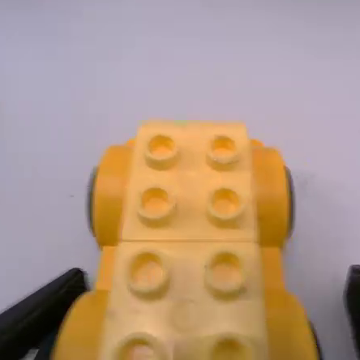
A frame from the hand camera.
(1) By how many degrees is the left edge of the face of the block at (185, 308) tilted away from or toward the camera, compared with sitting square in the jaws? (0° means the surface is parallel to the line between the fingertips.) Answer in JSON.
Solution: {"direction": "toward", "degrees": 2}
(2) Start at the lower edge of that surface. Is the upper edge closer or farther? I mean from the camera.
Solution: farther
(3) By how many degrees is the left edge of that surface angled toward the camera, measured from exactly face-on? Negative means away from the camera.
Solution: -4
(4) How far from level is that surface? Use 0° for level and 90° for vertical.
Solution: 2 deg
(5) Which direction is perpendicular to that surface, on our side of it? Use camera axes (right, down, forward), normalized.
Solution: (-0.08, -0.52, -0.85)
